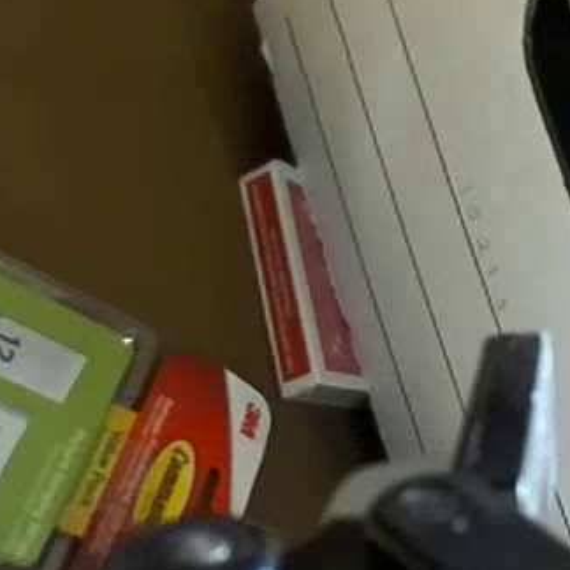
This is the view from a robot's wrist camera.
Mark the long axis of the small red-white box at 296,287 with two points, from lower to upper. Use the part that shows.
325,412 and 268,162

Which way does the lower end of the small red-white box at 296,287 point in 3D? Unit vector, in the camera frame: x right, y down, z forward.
(0.20, 0.93, -0.30)

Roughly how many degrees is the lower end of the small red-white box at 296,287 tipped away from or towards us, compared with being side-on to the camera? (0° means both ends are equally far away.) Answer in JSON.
{"direction": "towards", "degrees": 18}

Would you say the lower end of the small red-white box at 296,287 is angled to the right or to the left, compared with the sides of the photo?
Right.

